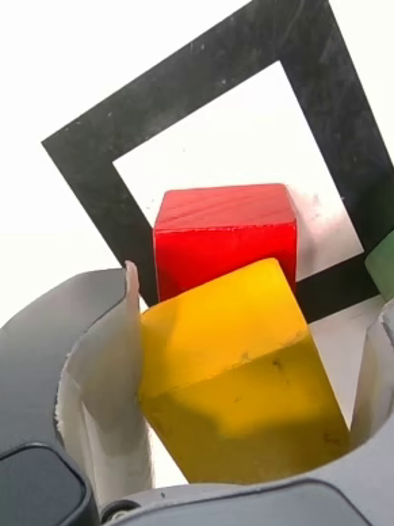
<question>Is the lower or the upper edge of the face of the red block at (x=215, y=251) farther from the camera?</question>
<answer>Lower</answer>
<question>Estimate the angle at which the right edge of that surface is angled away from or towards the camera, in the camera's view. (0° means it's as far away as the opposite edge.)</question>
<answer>Towards by 1 degree</answer>
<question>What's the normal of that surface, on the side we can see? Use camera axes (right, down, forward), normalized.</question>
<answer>x=-0.04, y=0.36, z=-0.93</answer>
